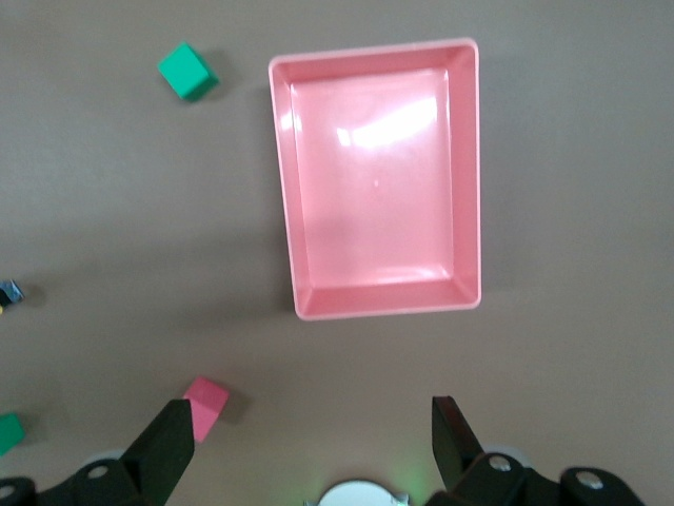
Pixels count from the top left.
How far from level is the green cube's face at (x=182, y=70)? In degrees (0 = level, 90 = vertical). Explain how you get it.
Normal (right, down, forward): (-0.02, 0.25, -0.97)
Up: (-0.03, 0.23, -0.97)
Result: 2 deg
